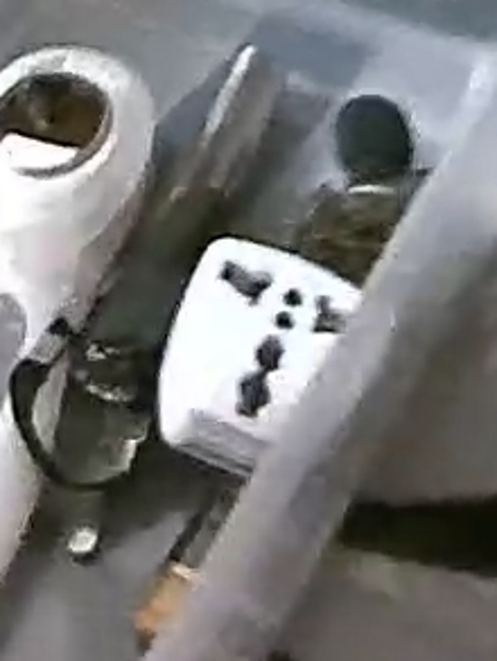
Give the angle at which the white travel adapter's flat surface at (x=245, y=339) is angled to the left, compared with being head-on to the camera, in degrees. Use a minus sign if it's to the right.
-9
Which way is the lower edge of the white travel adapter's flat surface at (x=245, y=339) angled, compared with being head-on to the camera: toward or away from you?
Toward me.
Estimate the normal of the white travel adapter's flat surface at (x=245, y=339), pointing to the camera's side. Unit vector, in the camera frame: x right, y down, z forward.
(0.15, -0.35, -0.92)
